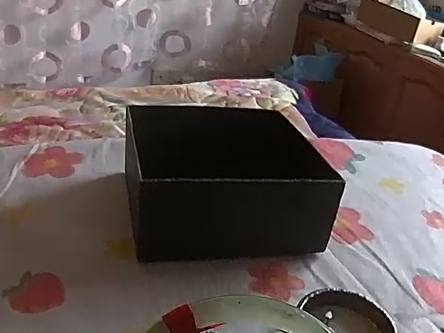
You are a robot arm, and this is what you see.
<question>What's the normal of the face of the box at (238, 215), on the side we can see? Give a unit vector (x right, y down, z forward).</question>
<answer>x=0.21, y=0.47, z=-0.86</answer>
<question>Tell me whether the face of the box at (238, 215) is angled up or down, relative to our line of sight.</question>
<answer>Down.</answer>
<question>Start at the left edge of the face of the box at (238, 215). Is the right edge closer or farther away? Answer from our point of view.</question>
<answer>Farther away.</answer>
